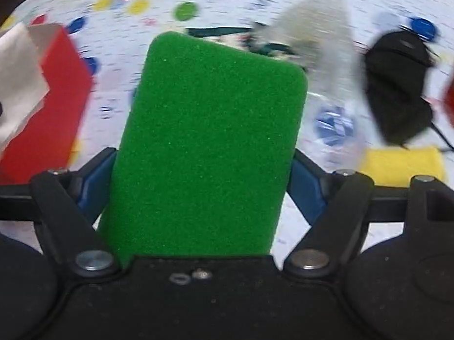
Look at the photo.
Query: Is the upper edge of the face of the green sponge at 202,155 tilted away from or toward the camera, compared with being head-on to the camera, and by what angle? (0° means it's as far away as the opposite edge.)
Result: 4 degrees away from the camera
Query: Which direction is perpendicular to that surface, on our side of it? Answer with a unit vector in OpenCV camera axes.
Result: [0.05, -0.03, -1.00]
